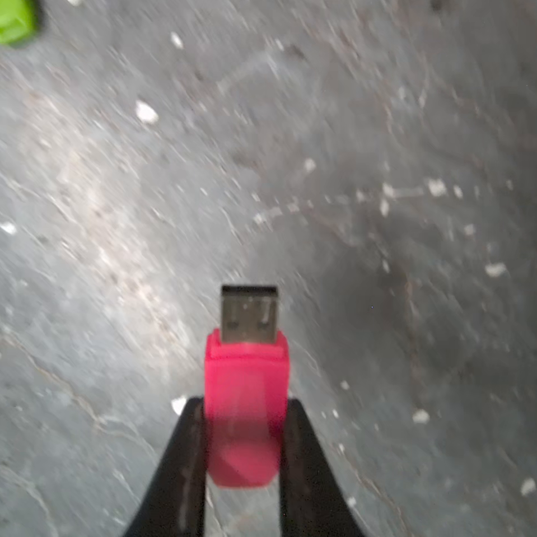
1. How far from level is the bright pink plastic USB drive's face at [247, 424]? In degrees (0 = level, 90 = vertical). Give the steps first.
Normal (right, down, forward): x=0.06, y=0.41, z=-0.91
Up: x=0.01, y=0.27, z=-0.96
Result: 9 degrees
